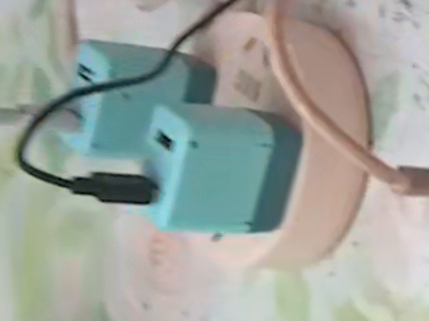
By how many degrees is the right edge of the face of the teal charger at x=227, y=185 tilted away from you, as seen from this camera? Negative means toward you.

28

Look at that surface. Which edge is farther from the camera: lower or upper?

Lower

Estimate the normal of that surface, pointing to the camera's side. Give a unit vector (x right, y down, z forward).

(0.43, 0.33, -0.84)

